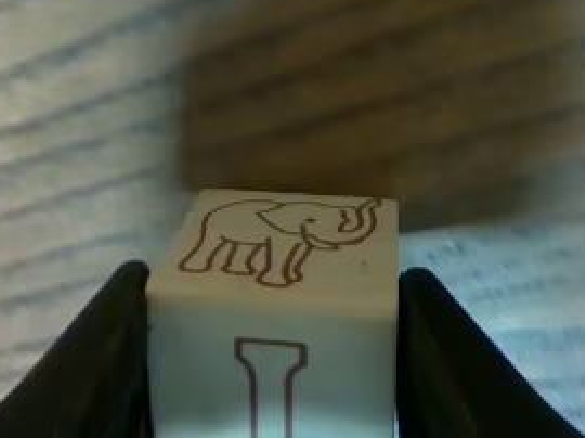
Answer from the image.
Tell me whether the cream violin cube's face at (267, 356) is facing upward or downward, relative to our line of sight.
Down.
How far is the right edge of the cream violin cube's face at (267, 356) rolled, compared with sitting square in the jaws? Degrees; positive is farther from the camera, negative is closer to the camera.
-6
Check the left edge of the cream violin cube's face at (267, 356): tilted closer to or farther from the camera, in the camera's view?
Farther.
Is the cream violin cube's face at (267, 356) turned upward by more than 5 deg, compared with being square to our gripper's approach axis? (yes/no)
Yes.
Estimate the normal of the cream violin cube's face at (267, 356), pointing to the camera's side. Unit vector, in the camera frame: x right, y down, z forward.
[-0.11, 0.37, -0.92]
